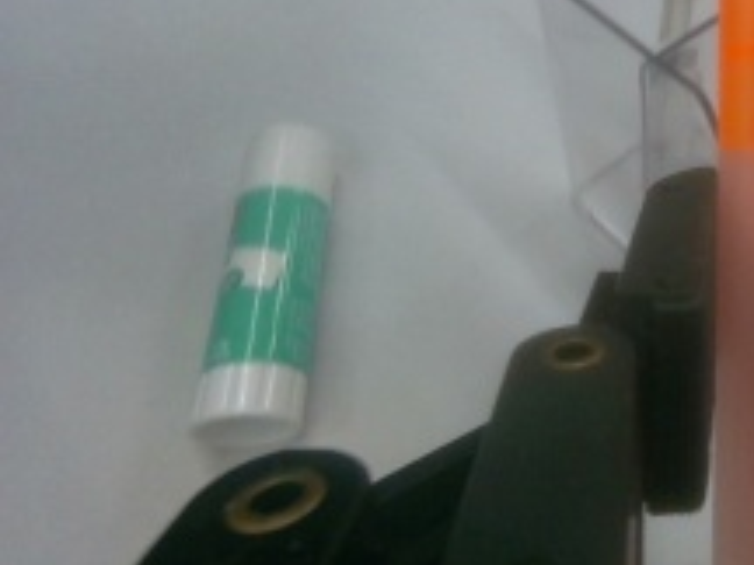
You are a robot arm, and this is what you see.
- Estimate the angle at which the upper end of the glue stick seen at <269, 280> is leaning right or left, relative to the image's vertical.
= Right by 8°
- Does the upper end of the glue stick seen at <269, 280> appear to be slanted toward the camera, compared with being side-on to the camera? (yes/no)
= No
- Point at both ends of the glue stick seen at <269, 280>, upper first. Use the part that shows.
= <291, 125> and <247, 445>
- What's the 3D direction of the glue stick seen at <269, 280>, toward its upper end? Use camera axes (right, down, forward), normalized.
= x=0.02, y=-0.88, z=0.48
